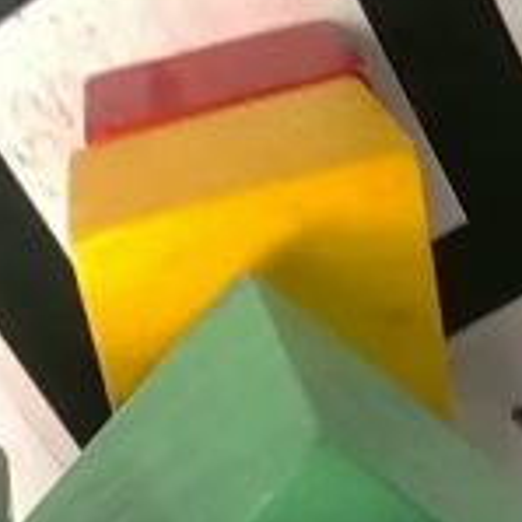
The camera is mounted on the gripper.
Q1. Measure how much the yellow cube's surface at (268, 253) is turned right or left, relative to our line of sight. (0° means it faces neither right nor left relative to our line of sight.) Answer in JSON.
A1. {"direction": "right", "degrees": 4}

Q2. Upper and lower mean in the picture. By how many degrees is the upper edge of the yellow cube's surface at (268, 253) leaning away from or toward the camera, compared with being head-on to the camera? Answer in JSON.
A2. {"direction": "toward", "degrees": 18}

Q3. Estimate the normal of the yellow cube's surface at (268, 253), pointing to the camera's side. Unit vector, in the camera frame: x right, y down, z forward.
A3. x=0.07, y=0.31, z=-0.95

